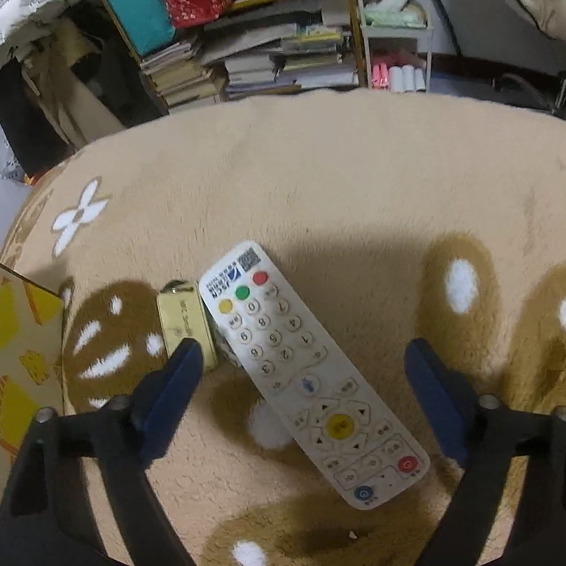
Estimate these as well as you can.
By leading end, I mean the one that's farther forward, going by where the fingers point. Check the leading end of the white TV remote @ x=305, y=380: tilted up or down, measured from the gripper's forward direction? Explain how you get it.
Ends: upper x=221, y=253; lower x=398, y=496
Axis, lower to upper (right, down, forward): [-0.54, -0.74, 0.41]
Fingers: [0.07, -0.32, 0.94]
Result: Up.
